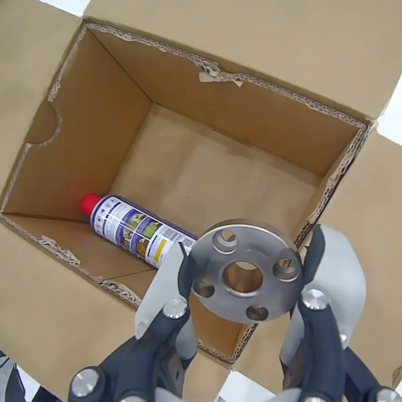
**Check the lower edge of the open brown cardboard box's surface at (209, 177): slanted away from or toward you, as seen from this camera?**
Toward.

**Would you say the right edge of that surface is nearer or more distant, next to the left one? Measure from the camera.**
Nearer.

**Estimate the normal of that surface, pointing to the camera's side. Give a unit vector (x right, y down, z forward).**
x=-0.30, y=-0.16, z=-0.94

